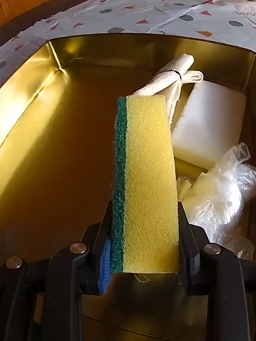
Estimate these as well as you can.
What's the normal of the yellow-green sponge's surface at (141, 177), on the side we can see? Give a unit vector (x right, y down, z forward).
[-0.10, -0.40, -0.91]
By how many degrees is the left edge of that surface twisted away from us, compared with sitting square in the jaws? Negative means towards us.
2
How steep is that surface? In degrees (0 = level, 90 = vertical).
5°.
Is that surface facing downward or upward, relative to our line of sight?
Upward.
